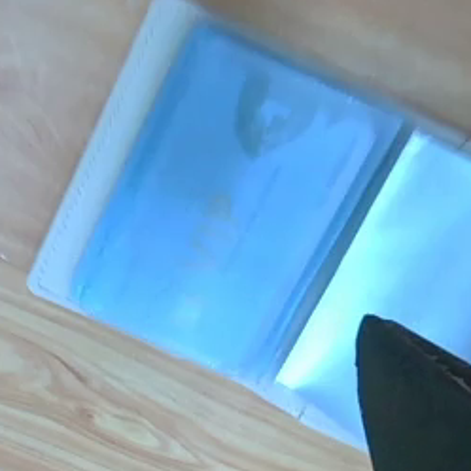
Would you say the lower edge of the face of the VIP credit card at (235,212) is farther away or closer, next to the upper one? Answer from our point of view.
farther away

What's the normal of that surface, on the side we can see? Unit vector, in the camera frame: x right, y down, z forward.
[0.05, 0.31, -0.95]

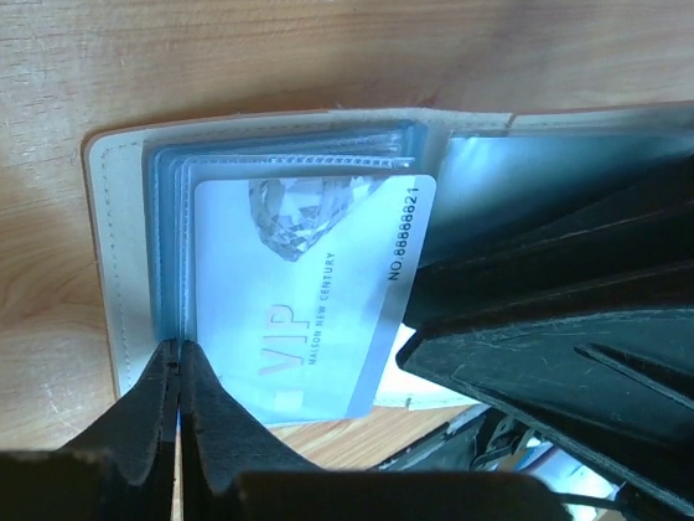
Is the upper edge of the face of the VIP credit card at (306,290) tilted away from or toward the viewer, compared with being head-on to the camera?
toward

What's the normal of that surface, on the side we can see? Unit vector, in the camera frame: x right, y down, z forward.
[0.28, 0.52, -0.81]

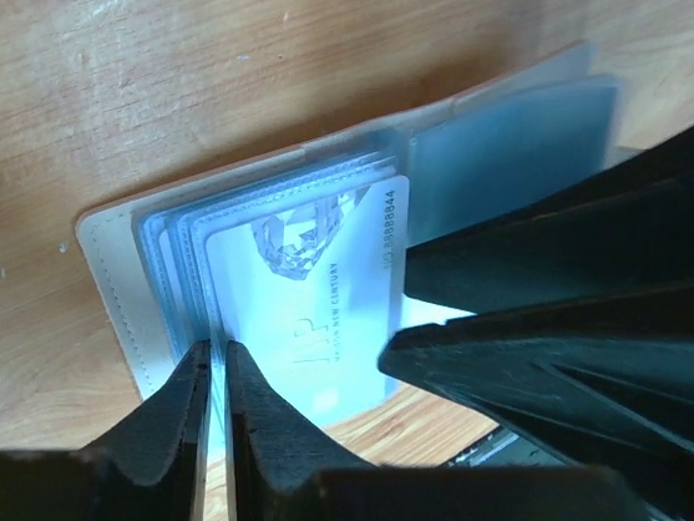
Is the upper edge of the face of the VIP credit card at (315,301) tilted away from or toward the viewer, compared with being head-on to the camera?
toward

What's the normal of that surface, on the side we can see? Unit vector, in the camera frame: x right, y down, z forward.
[0.51, 0.44, -0.74]

